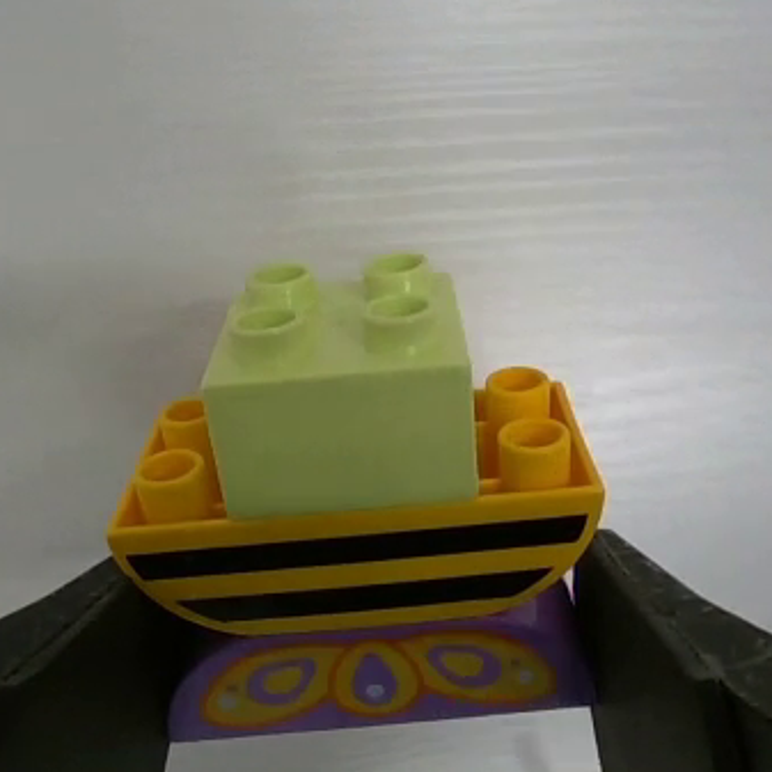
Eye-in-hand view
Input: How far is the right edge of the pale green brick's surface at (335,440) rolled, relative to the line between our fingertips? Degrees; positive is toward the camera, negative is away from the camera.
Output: 1
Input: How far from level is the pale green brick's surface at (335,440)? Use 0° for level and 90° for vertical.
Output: 17 degrees
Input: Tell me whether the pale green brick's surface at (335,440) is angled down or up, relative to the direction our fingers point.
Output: up
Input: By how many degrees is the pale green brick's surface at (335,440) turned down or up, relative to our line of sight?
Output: 32 degrees down
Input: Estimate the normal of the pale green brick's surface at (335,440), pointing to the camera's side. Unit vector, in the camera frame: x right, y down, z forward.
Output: (-0.05, 0.48, -0.87)
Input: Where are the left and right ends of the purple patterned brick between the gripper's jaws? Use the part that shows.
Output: (168,697) and (585,659)
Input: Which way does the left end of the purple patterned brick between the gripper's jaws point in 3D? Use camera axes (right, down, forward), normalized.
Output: (-0.99, 0.12, 0.10)
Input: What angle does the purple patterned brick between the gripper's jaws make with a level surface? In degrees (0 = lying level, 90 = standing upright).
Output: 12 degrees
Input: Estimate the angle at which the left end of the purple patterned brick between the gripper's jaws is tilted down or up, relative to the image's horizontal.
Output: 5 degrees down
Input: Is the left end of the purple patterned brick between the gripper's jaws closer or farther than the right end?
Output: farther
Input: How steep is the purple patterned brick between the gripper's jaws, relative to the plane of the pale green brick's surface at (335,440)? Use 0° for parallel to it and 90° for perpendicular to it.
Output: 1 degree
